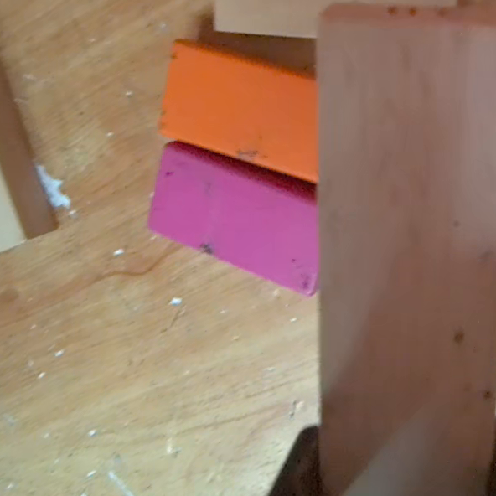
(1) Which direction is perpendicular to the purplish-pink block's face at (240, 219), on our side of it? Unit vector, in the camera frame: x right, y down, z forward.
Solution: (-0.45, 0.26, -0.85)
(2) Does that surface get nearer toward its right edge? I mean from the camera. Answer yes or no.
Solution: yes
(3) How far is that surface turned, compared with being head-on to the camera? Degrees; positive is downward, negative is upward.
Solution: 14
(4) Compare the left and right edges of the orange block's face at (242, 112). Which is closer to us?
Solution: the right edge
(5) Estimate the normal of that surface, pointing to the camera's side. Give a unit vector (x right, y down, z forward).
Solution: (-0.45, 0.26, -0.86)
